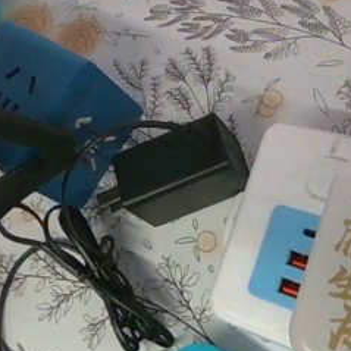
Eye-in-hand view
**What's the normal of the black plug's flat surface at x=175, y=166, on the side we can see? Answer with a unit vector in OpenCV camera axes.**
[-0.36, -0.22, -0.91]

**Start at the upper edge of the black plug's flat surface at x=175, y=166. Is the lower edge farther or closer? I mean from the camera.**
closer

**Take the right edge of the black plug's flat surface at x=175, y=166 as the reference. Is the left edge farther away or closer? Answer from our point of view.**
farther away

